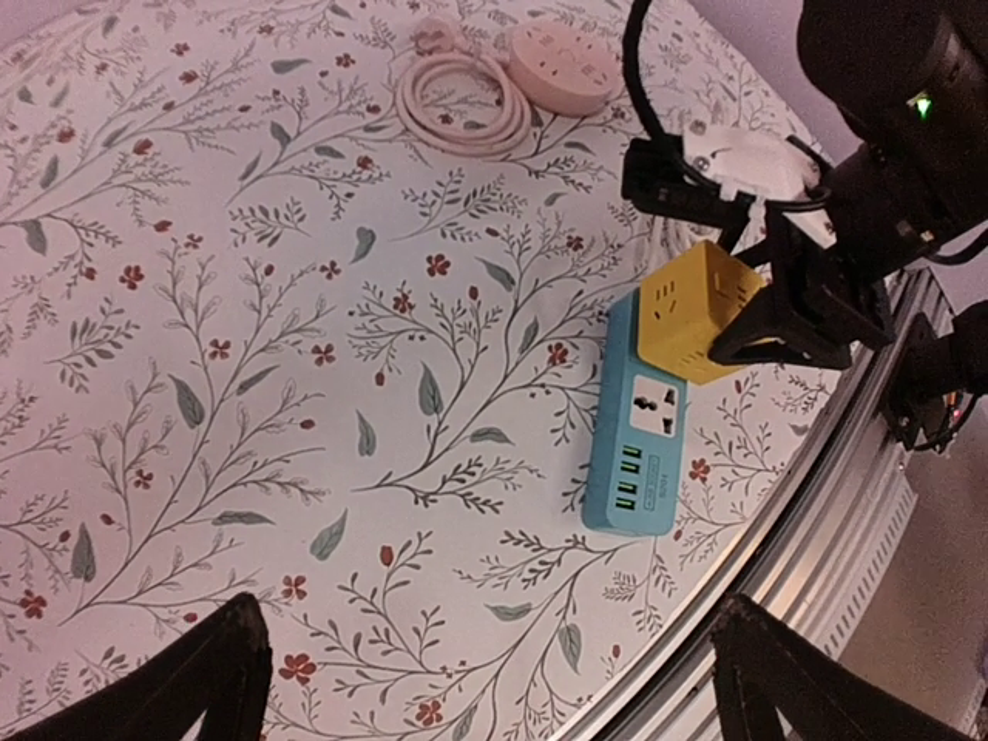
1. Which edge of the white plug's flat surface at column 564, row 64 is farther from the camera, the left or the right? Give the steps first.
Normal (right, down, forward): [0.29, -0.27, -0.92]
Result: right
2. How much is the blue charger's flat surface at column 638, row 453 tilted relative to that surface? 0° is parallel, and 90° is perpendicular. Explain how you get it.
Normal (right, down, forward): [0.30, -0.26, -0.92]
Other normal: [0.29, -0.27, -0.92]
Result: 1°
